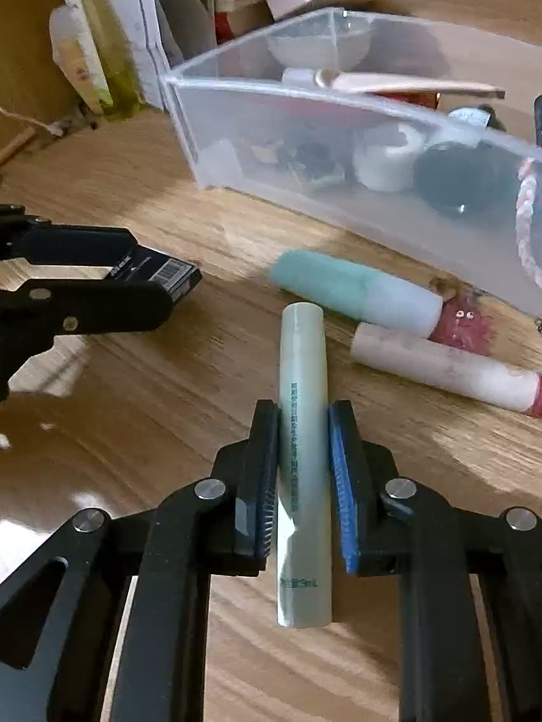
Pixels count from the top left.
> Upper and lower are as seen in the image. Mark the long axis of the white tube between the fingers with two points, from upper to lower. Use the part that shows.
(300, 302) and (304, 627)
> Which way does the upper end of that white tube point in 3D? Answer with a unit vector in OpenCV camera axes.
[0.02, -0.92, 0.40]
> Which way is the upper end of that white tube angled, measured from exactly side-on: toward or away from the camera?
away
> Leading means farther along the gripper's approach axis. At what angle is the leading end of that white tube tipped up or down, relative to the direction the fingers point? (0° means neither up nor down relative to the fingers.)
45° up
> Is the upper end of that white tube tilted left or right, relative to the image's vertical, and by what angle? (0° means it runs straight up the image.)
1° left
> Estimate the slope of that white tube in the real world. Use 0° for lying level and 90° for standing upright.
7°
